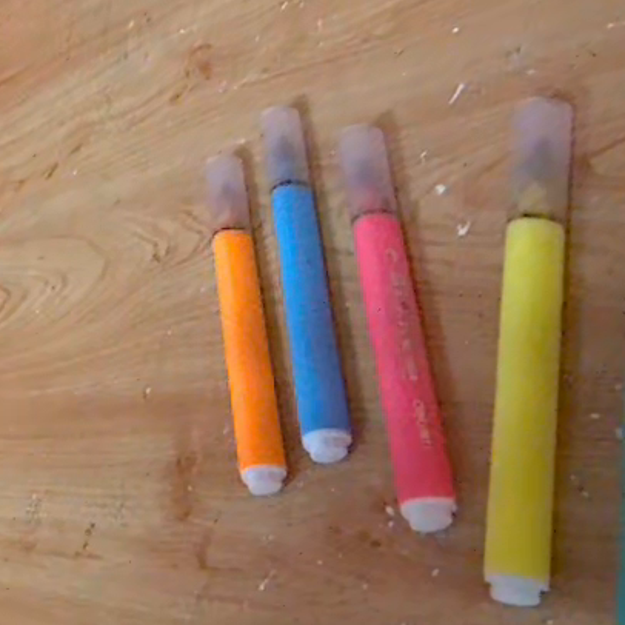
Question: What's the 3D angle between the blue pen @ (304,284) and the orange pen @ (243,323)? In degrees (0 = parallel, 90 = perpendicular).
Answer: 2 deg.

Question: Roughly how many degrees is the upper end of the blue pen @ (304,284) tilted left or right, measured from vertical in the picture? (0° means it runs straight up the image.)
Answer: 8 deg left.

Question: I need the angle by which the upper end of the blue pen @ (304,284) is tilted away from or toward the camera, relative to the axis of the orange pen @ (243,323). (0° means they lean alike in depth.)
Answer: 1 deg toward.

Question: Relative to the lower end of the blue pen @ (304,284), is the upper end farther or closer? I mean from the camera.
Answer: Farther.

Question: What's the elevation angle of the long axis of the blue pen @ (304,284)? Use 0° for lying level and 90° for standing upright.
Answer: 1 deg.

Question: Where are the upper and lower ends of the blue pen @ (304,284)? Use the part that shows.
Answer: (279,106) and (328,463)

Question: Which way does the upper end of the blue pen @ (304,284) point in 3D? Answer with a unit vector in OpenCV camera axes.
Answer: [-0.12, -0.85, 0.51]

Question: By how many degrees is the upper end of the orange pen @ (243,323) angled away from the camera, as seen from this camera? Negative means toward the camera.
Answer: 33

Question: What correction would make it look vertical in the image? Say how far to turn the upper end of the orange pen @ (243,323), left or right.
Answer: Turn it 6 deg right.

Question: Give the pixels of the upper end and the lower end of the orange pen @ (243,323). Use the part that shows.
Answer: (224,153) and (263,494)

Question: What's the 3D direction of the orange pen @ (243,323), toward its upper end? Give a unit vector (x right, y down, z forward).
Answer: [-0.13, -0.83, 0.53]

